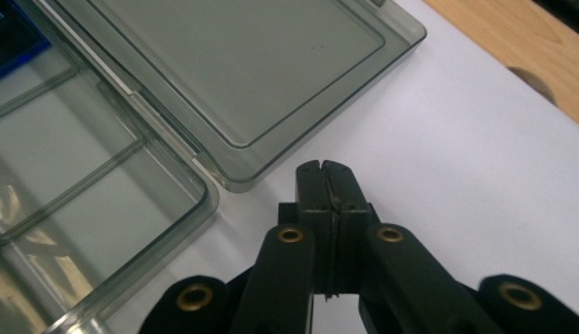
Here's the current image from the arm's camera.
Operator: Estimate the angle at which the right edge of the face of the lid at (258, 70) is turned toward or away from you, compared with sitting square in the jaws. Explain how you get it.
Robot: Normal (right, down, forward): (0.12, -0.33, -0.93)
Line between the fingertips: (1.00, 0.01, -0.01)
Result: away by 7 degrees
